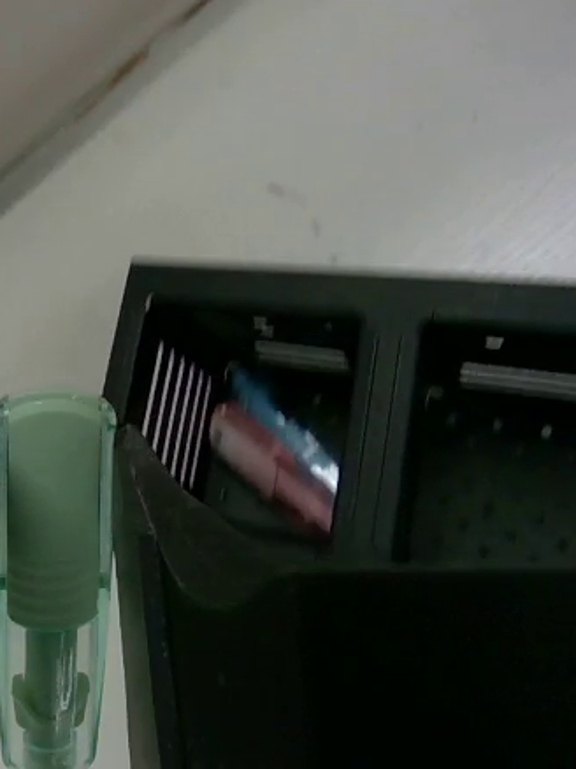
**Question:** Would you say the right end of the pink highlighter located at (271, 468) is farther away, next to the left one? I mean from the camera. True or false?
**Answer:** False

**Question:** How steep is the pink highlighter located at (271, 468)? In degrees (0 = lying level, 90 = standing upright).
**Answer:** 11 deg

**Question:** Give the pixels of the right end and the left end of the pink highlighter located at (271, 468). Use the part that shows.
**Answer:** (334, 527) and (212, 412)

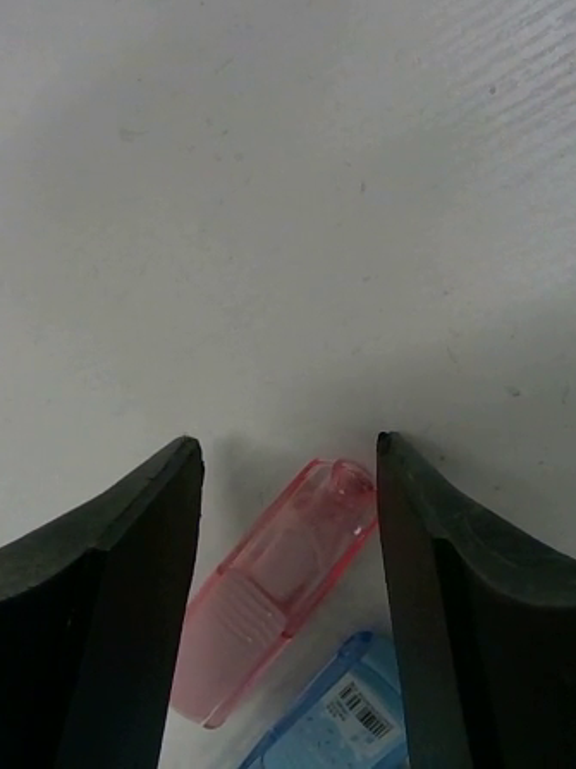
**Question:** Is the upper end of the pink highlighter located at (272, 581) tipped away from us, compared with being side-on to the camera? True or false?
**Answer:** False

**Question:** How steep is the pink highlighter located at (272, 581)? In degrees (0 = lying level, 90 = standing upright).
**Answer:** 4 deg

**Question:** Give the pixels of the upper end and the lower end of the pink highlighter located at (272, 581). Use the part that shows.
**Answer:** (359, 466) and (175, 709)

